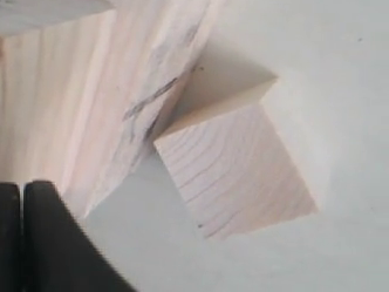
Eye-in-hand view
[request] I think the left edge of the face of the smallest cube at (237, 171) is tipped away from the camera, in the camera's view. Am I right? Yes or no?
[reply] yes
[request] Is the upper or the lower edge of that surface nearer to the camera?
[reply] the upper edge
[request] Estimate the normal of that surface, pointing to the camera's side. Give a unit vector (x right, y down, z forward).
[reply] x=-0.26, y=0.30, z=-0.92
